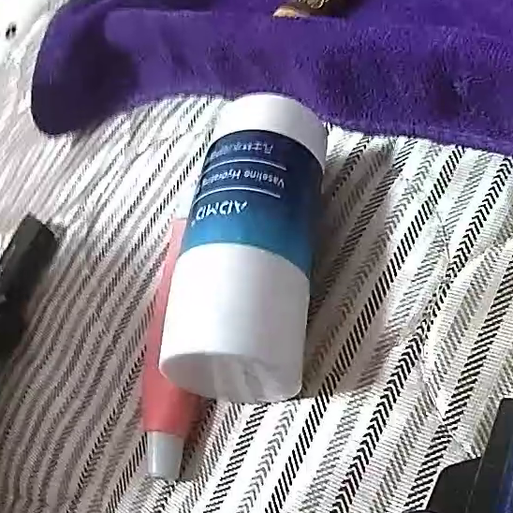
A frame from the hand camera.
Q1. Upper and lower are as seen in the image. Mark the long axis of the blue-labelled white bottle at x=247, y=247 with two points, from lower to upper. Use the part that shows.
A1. x=233, y=401 and x=277, y=95

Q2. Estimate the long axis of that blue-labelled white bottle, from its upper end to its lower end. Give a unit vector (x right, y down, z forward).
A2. (-0.12, 0.88, -0.46)

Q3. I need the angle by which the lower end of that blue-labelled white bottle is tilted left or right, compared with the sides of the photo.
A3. left by 8 degrees

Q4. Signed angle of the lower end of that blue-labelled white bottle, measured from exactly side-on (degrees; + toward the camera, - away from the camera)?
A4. 30

